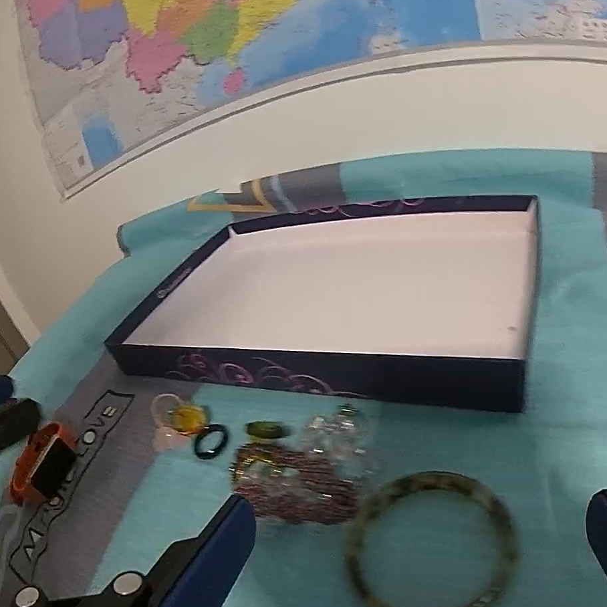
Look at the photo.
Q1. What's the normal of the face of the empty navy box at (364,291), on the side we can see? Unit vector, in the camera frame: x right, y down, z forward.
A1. x=-0.33, y=-0.80, z=-0.50

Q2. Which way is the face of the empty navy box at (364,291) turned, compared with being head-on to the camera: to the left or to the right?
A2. left

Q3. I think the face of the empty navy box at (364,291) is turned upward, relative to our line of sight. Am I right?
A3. yes

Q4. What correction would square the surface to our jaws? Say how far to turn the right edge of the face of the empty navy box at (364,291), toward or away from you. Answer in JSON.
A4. {"turn": "away", "degrees": 10}

